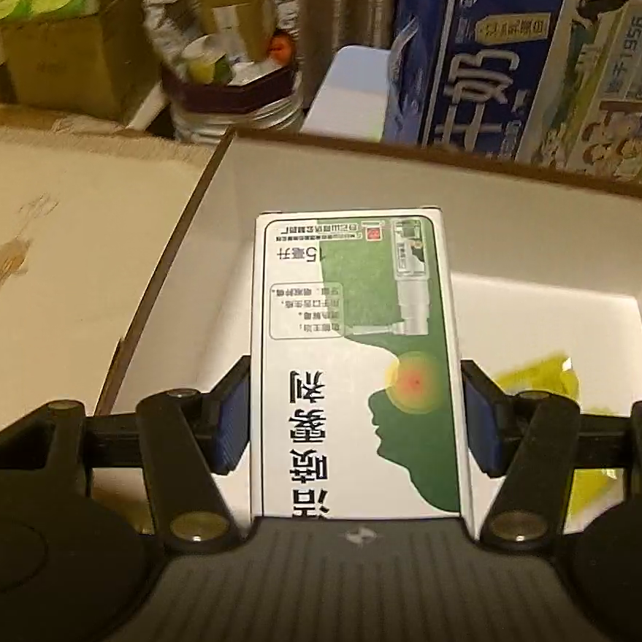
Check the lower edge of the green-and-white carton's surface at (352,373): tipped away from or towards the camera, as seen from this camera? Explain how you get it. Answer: Normal (right, down, forward): (-0.04, -0.37, -0.93)
Result: Towards the camera
